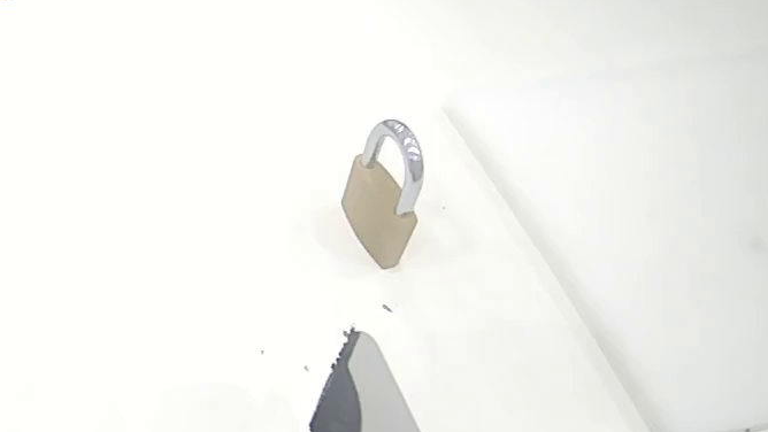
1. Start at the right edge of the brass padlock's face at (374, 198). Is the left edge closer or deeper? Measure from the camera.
Deeper
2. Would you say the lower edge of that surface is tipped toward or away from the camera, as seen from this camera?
Away from the camera
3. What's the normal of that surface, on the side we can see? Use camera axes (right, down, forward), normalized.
x=-0.82, y=0.19, z=-0.54
